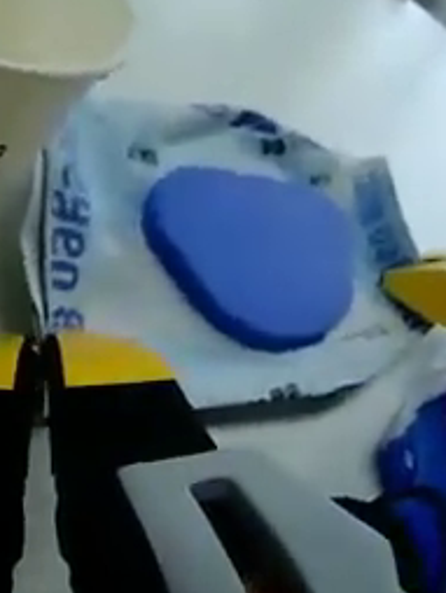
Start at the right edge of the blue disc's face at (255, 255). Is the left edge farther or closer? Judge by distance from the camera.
closer
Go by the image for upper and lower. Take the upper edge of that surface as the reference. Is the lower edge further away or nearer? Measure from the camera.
nearer
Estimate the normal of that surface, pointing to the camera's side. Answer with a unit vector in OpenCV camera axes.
(0.60, -0.42, -0.68)
